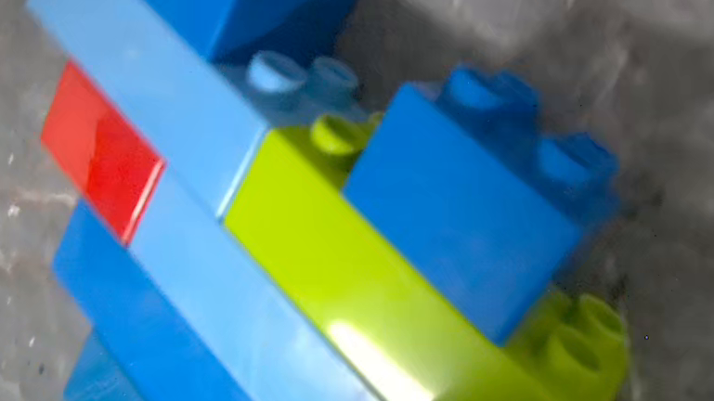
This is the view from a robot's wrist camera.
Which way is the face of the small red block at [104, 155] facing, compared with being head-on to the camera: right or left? Left
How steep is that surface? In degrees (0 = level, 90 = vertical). 2 degrees
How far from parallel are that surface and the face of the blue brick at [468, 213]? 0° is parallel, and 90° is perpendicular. 6 degrees
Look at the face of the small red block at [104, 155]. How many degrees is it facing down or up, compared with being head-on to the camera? 4 degrees down
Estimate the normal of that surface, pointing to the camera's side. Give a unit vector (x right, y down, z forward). x=-0.57, y=0.09, z=-0.81
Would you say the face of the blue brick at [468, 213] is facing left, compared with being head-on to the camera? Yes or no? Yes
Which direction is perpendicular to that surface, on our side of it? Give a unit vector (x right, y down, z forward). x=-0.49, y=0.09, z=-0.87
